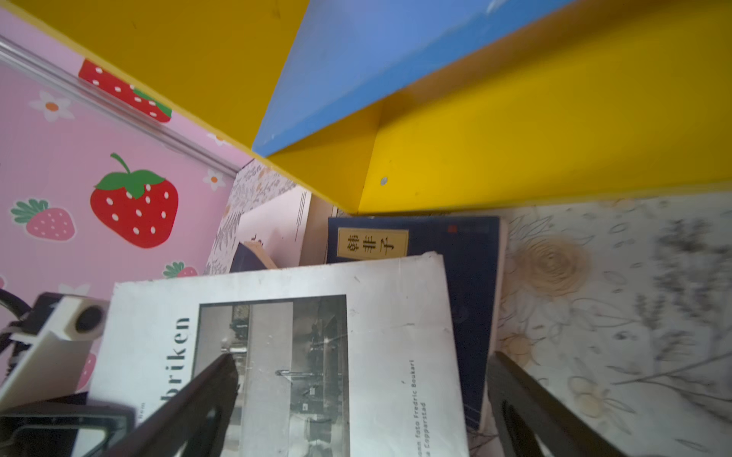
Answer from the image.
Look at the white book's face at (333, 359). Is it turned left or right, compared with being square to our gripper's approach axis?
Left.
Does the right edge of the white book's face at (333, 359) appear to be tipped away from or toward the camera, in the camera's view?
Toward.
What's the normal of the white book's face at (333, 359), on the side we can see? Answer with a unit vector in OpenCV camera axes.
x=-0.20, y=-0.22, z=-0.95
